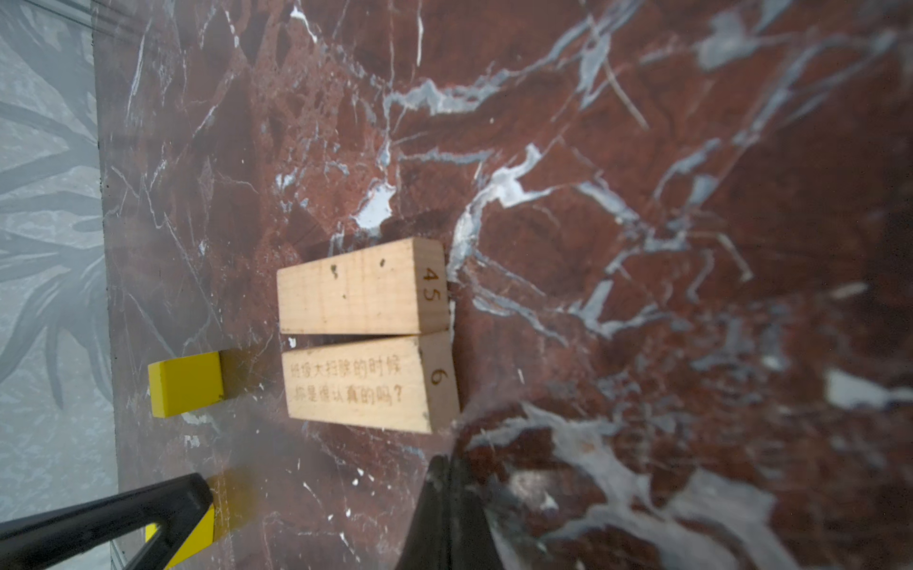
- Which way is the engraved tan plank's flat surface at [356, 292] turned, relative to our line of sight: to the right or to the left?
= left
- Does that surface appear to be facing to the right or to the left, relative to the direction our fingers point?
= left
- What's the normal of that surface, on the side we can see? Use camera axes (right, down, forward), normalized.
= x=-0.57, y=0.03, z=-0.82
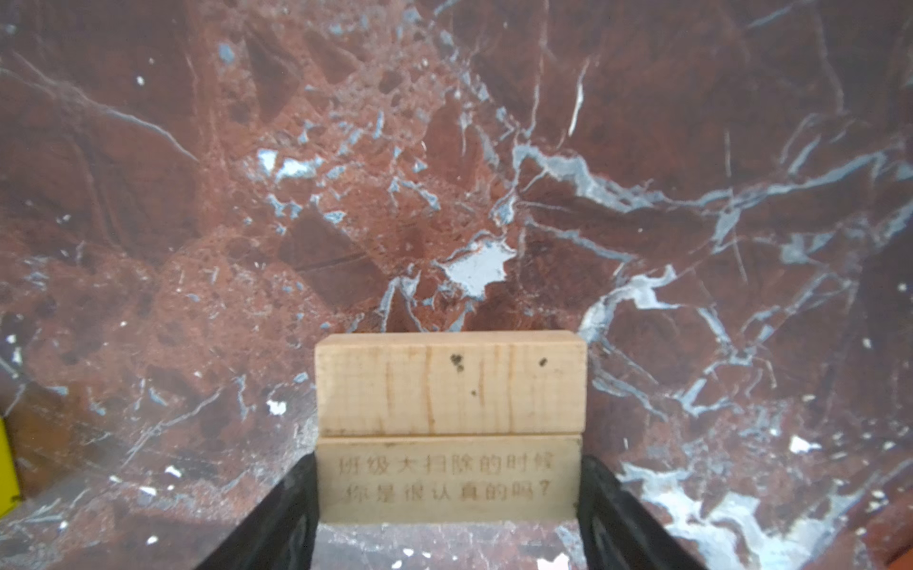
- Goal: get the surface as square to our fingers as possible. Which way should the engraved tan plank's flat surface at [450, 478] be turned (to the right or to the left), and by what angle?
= turn it 1° right
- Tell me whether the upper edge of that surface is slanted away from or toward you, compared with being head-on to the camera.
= toward
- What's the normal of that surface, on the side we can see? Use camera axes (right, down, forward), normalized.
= x=0.04, y=0.09, z=-0.99
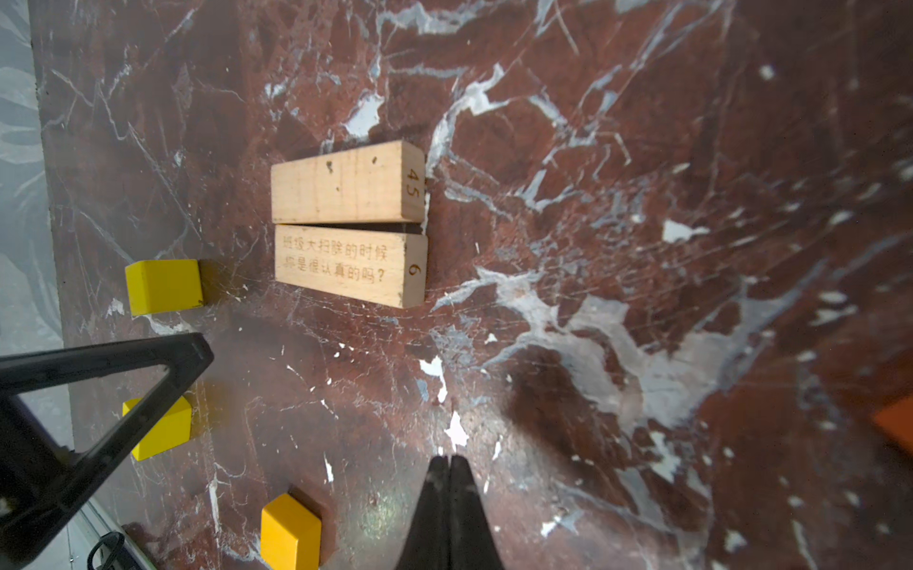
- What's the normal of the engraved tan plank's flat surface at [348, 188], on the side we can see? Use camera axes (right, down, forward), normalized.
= x=-0.48, y=0.08, z=-0.87
